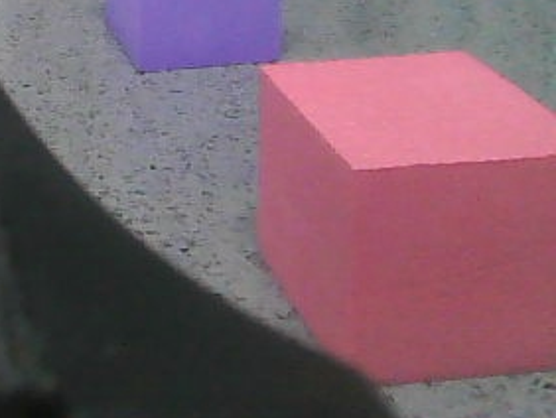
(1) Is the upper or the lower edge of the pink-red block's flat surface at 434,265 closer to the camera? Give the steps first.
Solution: Normal (right, down, forward): [0.31, 0.51, -0.80]
Result: Upper
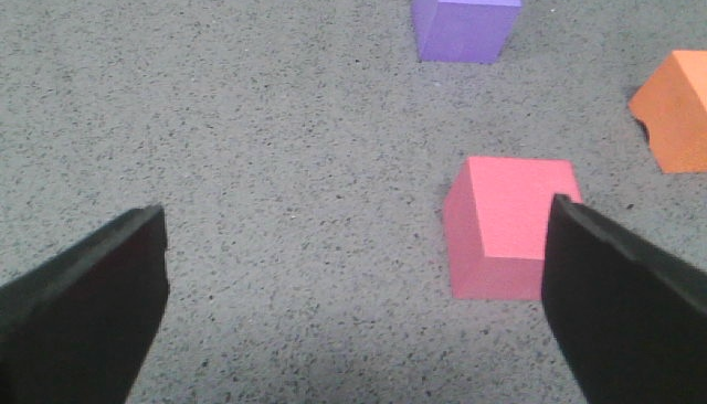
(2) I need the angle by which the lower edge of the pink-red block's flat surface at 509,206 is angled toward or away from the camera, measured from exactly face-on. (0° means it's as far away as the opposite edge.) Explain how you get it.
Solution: Normal (right, down, forward): [0.10, -0.47, -0.87]
Result: Toward by 30°
